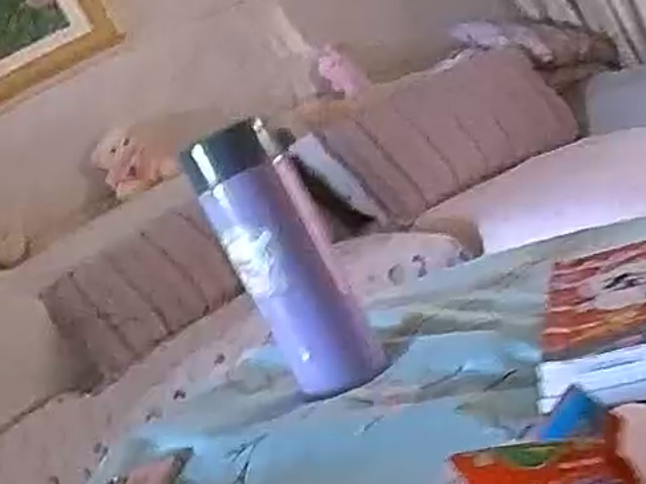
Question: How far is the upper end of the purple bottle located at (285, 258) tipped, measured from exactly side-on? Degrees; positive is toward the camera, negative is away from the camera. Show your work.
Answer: Ends: upper (219, 129); lower (349, 389)
Axis, lower to upper (right, down, forward): [-0.41, -0.91, -0.08]
Result: 4

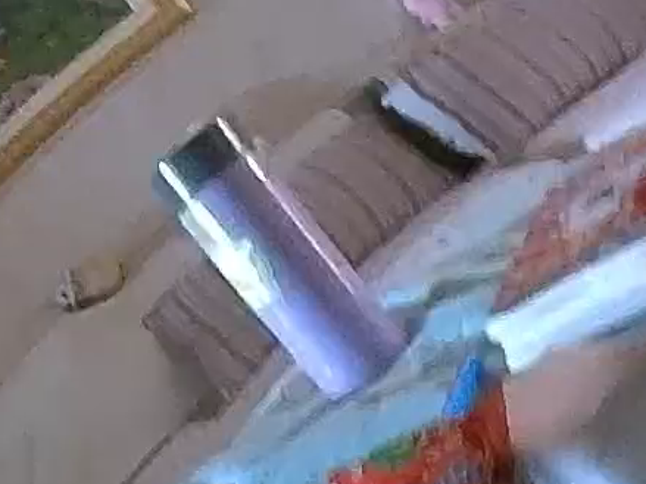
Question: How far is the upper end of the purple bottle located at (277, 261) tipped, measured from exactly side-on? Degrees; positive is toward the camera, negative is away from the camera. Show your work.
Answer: Ends: upper (182, 143); lower (376, 379)
Axis, lower to upper (right, down, forward): [-0.64, -0.77, -0.03]
Result: 1

